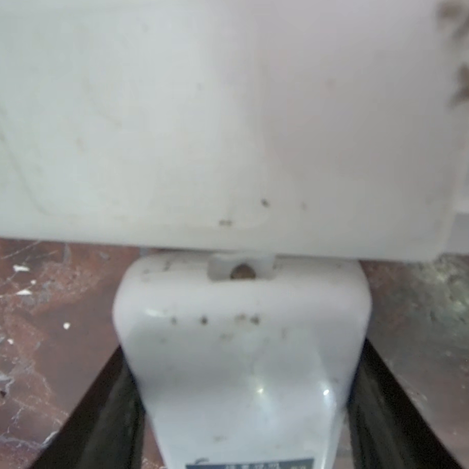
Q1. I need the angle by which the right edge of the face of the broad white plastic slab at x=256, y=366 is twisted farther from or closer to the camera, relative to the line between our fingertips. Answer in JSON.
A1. {"direction": "closer", "degrees": 1}

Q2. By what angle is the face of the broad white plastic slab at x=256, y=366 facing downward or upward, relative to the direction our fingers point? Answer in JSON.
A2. {"direction": "down", "degrees": 3}

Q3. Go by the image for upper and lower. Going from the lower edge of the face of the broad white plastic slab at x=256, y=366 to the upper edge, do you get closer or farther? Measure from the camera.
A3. Closer.

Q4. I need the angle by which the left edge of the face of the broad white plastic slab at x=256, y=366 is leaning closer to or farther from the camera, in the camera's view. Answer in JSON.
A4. {"direction": "none", "degrees": 0}

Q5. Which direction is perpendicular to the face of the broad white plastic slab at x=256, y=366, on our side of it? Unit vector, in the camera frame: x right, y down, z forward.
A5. [-0.05, 0.65, -0.76]

